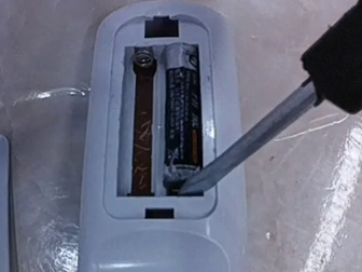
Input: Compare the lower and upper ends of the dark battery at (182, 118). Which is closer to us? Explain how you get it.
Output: Ends: upper (181, 43); lower (183, 193)
Axis, lower to upper (right, down, forward): [0.00, -0.93, 0.37]
Result: lower
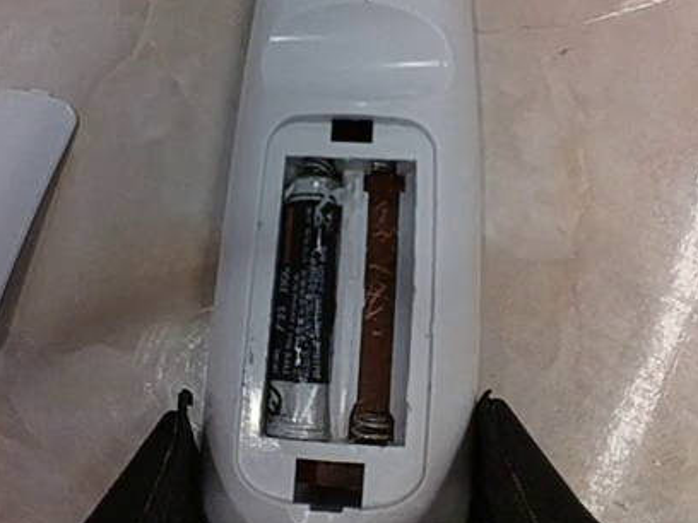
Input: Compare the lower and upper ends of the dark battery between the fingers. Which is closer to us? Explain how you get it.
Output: Ends: upper (311, 160); lower (296, 438)
Axis, lower to upper (right, down, forward): [0.03, -0.98, 0.21]
Result: lower
